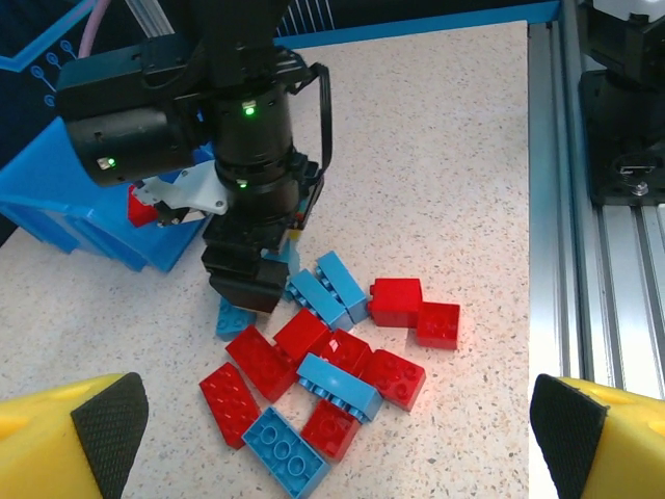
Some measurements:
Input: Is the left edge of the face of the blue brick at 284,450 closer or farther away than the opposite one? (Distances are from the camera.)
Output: farther away
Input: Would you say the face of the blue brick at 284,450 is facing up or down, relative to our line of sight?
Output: up
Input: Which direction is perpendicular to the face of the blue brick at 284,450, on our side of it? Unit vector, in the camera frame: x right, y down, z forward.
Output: x=-0.28, y=-0.55, z=-0.78
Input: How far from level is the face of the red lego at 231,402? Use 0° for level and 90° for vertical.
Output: 0 degrees
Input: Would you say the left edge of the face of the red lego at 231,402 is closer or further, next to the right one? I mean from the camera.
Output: further
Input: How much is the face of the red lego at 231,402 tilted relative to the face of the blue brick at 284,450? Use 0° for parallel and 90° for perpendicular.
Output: 2 degrees
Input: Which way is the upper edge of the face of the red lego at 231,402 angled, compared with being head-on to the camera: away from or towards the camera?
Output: away
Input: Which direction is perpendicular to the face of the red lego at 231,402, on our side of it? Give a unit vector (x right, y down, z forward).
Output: x=-0.27, y=-0.58, z=-0.77
